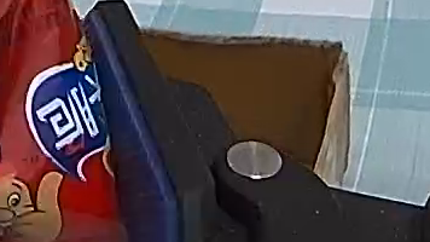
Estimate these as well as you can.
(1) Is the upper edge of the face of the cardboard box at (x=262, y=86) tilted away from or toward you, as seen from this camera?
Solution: toward
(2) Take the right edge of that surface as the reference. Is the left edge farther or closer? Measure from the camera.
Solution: farther
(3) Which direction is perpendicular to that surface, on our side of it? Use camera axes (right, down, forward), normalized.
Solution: (-0.33, 0.77, -0.54)
